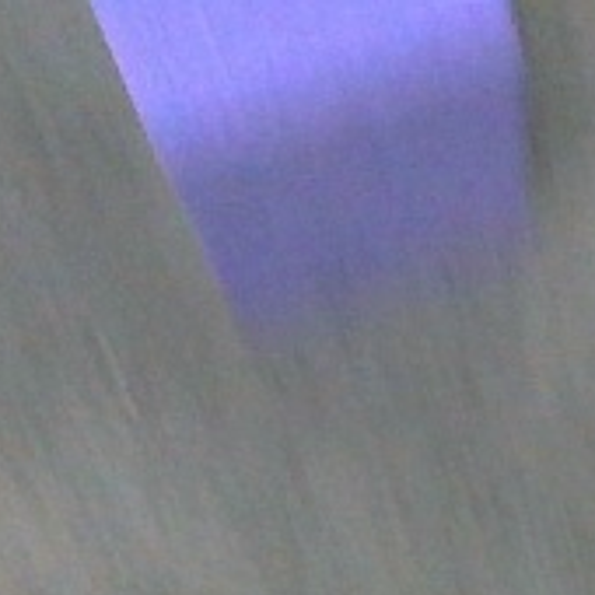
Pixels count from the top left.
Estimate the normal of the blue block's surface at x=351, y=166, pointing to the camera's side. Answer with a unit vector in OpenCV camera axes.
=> [0.32, 0.83, -0.45]
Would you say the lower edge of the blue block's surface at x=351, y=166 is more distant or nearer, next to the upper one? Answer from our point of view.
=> More distant.
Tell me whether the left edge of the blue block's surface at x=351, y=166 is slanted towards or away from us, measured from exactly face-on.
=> Towards.
